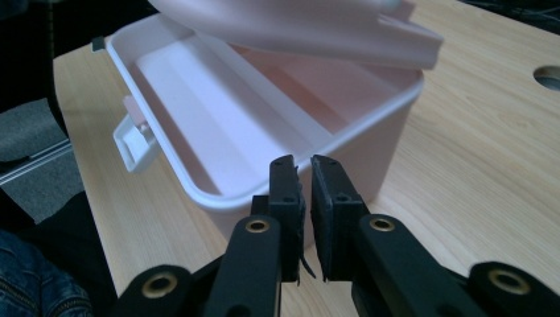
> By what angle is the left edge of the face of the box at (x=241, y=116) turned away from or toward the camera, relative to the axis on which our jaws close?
8° away
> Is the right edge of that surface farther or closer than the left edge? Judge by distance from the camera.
closer
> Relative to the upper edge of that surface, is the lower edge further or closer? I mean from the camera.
closer
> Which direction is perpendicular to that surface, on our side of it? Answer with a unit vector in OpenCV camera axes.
x=-0.13, y=-0.58, z=-0.81
